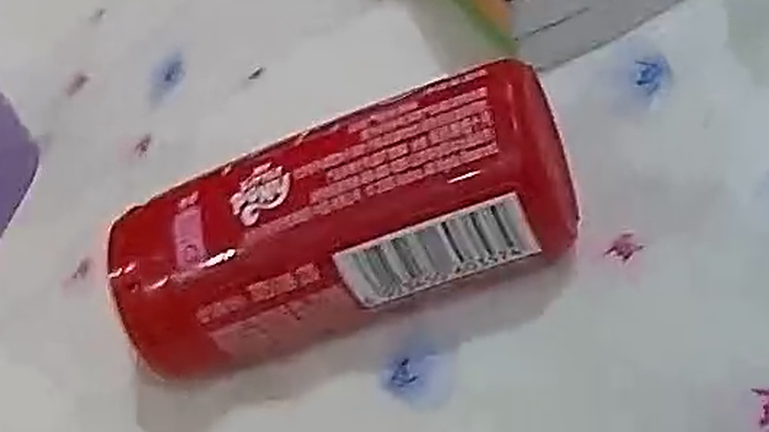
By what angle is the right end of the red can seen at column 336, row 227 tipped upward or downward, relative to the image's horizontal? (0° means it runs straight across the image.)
up by 24°
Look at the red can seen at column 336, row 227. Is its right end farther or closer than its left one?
closer
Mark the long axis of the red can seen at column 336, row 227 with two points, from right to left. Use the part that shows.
column 560, row 138 and column 123, row 328
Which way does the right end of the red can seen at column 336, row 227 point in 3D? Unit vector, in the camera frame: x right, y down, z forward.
[0.89, -0.34, -0.32]
